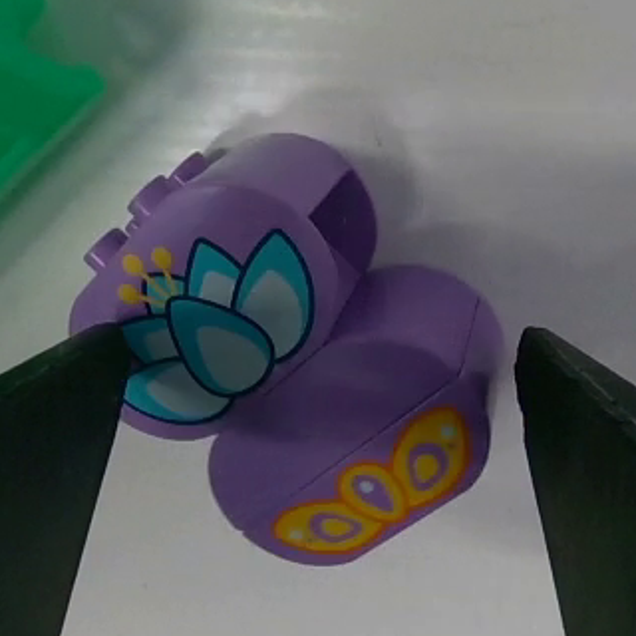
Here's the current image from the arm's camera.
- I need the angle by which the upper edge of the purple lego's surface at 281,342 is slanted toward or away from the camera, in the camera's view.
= 28° toward the camera
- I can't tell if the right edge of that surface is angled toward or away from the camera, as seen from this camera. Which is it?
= Toward the camera
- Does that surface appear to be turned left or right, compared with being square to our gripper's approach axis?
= Left
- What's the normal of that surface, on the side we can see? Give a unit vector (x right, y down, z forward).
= (-0.24, 0.42, -0.88)
